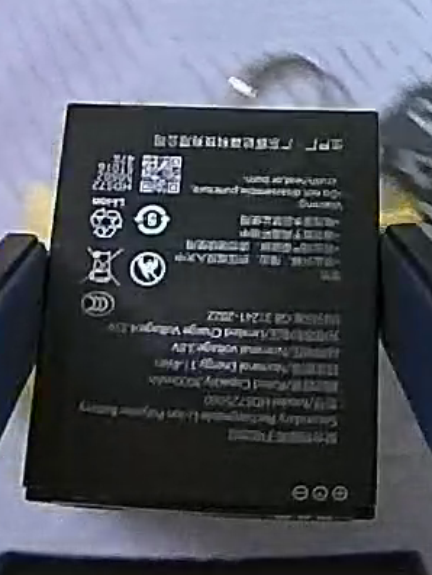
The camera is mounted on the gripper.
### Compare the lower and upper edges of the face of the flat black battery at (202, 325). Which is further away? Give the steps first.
Normal (right, down, forward): x=-0.10, y=-0.28, z=-0.95
Result: the upper edge

